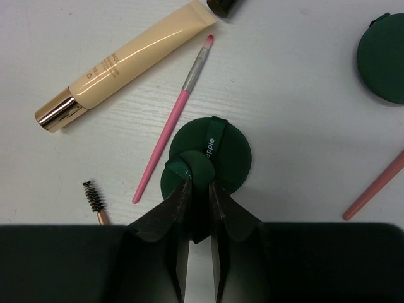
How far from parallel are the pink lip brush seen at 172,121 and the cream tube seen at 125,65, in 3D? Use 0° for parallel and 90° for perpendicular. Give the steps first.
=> Ends: upper 212,35; lower 134,203
Axis, lower to upper (right, down, forward): (0.43, -0.90, -0.09)
Other ends: right 207,5; left 42,127
Other axis, left to right: (0.82, -0.57, -0.05)
Result: 29 deg
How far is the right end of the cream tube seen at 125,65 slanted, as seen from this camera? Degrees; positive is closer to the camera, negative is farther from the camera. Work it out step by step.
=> Ends: right 207,5; left 42,127
Axis, left to right (right, down, forward): (0.82, -0.57, -0.05)
Result: 6
